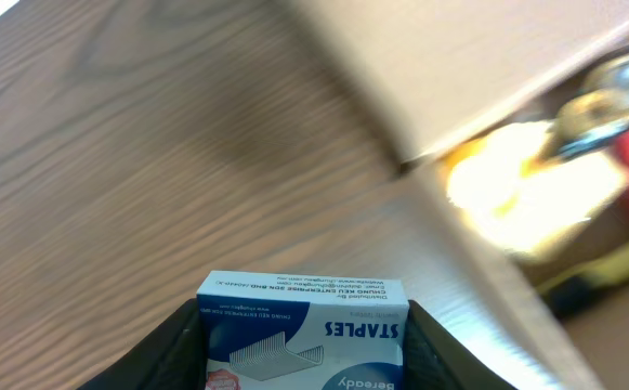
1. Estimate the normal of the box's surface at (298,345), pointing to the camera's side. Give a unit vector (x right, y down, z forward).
(-0.04, 0.18, -0.98)
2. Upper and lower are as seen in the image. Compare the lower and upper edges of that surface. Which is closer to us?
upper
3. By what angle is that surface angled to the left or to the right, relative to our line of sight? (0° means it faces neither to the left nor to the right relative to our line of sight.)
6 deg left
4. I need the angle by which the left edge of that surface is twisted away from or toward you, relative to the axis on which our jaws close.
5 deg away
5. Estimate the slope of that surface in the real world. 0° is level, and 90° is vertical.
15 deg
